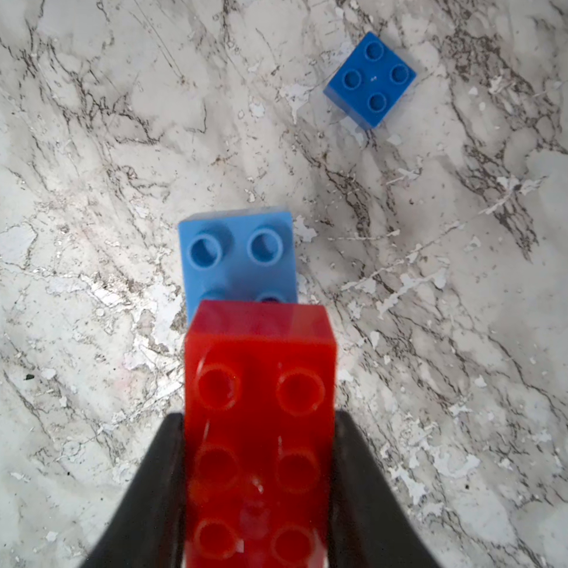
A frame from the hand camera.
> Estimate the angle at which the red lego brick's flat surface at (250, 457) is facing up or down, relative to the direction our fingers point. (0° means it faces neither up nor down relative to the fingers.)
25 deg up
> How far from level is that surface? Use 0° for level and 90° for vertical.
5 deg
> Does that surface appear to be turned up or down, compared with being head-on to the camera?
Down
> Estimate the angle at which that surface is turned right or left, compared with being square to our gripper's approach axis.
1 deg left
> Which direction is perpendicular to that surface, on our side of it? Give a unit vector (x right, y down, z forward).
x=0.08, y=0.19, z=-0.98
